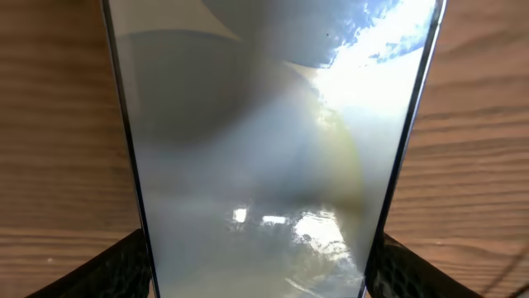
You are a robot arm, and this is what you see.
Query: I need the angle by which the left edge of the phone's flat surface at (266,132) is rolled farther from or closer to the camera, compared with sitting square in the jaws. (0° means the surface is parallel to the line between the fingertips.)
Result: 5° farther from the camera
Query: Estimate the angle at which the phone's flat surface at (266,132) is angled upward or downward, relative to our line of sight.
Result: 18° downward
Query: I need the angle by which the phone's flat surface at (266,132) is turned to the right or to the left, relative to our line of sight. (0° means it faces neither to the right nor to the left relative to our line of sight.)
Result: 5° to the left
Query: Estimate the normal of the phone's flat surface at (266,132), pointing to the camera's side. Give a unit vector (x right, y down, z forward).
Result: [-0.08, 0.37, -0.93]
